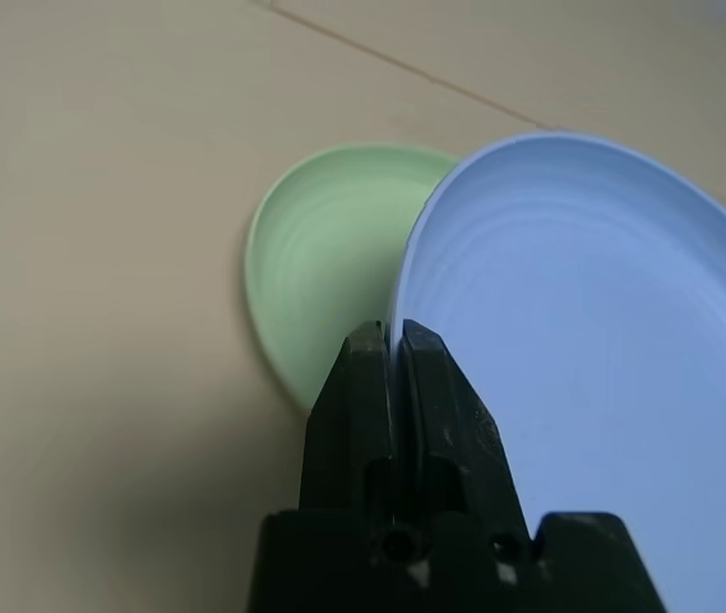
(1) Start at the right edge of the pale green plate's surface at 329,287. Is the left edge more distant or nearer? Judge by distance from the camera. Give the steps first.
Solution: Normal (right, down, forward): [0.39, -0.56, -0.73]
Result: nearer
